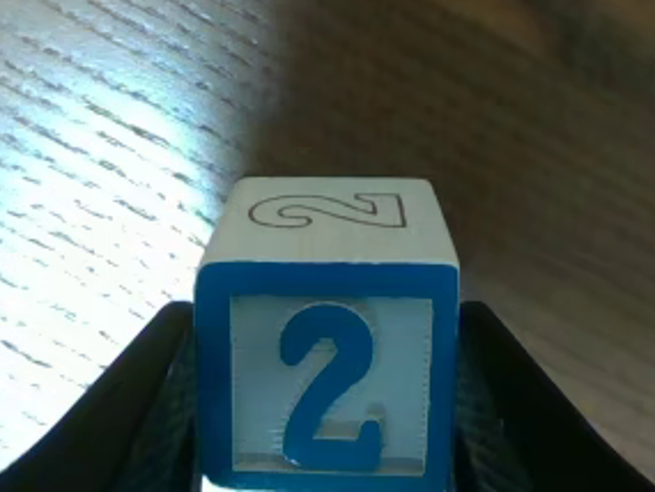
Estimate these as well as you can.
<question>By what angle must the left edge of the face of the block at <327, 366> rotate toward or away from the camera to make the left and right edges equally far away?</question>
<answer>turn it toward the camera by 2°</answer>
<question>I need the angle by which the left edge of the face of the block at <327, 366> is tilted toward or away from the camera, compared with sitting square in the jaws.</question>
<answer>away by 3°</answer>
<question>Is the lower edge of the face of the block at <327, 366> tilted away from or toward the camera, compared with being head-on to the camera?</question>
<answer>away</answer>
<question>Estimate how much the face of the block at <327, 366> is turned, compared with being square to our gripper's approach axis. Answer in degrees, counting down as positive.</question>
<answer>-22</answer>
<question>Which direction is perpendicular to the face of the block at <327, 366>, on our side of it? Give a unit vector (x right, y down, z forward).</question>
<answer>(-0.03, 0.29, -0.96)</answer>
